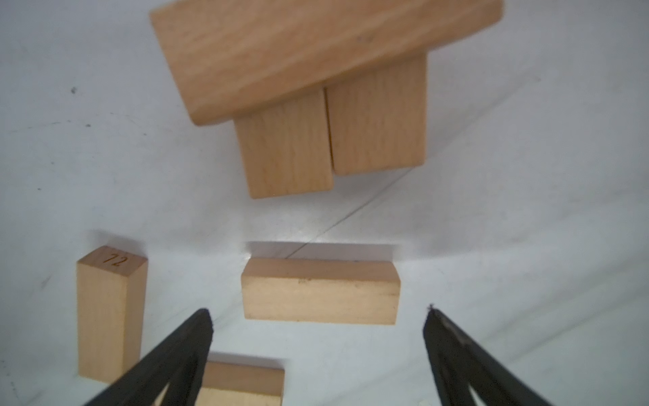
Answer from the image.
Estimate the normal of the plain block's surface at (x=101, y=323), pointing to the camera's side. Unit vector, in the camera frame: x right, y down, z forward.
(-0.01, 0.35, -0.94)

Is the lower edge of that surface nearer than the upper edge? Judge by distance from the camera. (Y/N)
N

